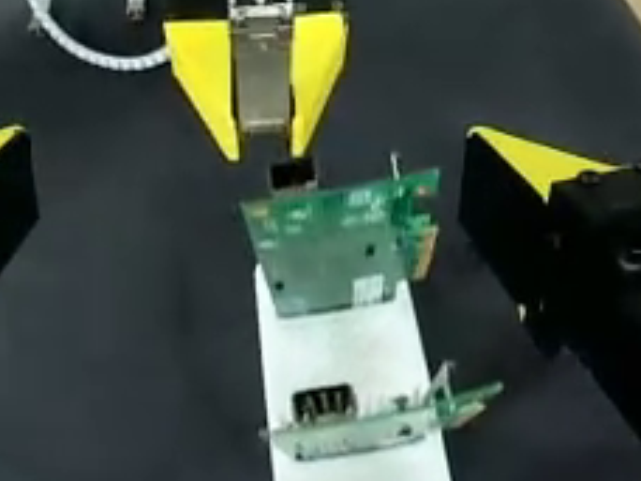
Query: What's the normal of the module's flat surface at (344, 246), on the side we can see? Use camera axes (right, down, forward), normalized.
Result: (0.16, 0.89, -0.43)
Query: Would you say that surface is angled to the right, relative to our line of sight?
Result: yes
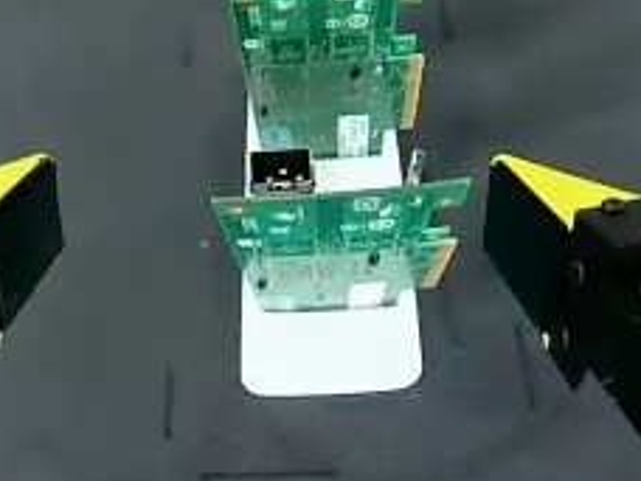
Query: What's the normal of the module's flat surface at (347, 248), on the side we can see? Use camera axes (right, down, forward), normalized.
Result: (0.04, 0.93, -0.36)
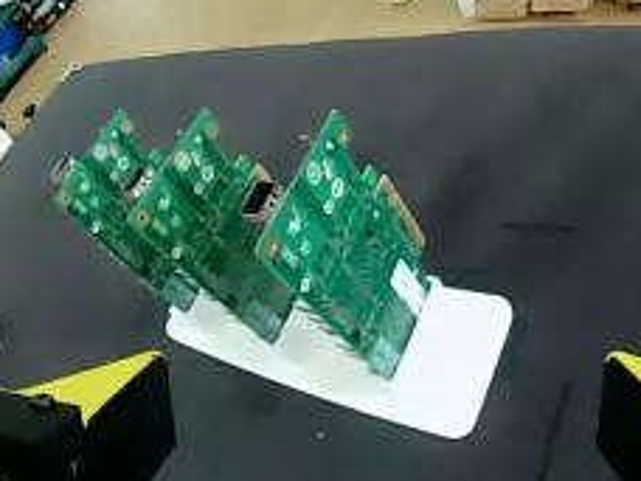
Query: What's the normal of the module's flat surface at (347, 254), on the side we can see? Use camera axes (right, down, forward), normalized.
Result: (0.79, 0.16, -0.60)
